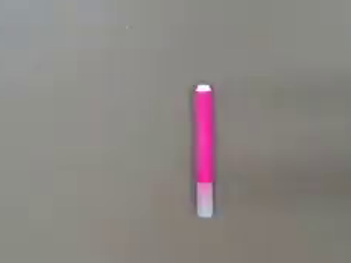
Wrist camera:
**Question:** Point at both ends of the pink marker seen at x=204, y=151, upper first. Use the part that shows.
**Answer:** x=203, y=84 and x=206, y=218

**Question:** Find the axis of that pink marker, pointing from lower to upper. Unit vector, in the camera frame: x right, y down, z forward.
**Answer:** x=-0.03, y=-0.99, z=-0.12

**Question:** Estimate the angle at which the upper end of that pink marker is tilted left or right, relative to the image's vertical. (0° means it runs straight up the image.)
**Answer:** 1° left

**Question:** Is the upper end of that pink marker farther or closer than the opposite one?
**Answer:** Closer

